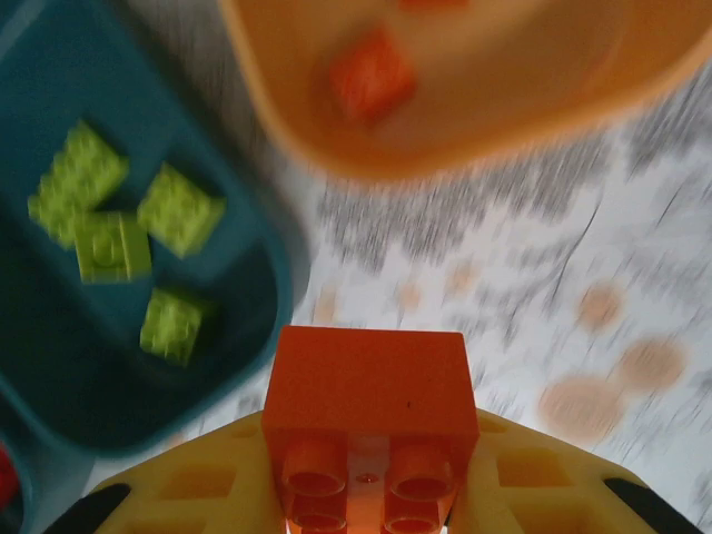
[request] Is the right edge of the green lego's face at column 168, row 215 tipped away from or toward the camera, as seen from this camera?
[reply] Toward the camera.
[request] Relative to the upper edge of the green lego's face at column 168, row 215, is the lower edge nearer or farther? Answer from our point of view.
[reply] Farther.
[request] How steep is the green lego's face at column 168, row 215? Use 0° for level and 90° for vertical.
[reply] 5°.
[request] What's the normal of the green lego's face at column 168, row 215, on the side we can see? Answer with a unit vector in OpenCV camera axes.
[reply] x=-0.22, y=0.28, z=-0.94
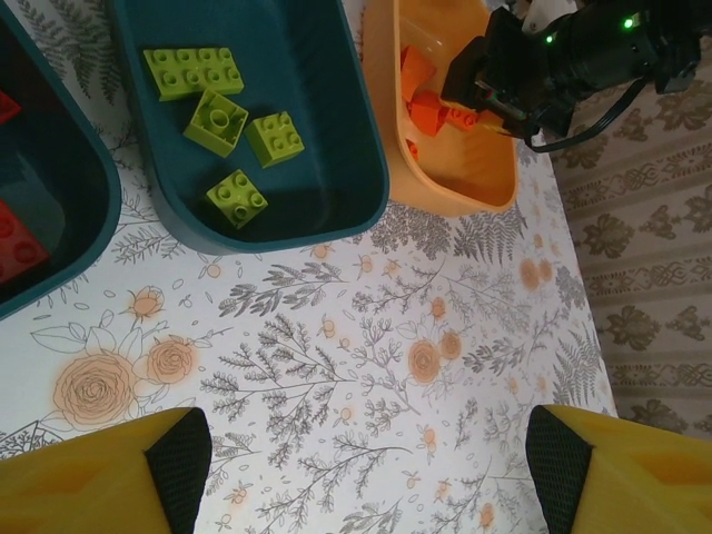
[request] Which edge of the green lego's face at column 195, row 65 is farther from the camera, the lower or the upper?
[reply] The upper edge.
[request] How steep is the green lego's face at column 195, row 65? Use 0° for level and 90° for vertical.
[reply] 3°.
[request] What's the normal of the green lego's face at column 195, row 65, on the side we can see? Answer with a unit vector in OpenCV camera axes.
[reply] x=0.56, y=-0.20, z=-0.81
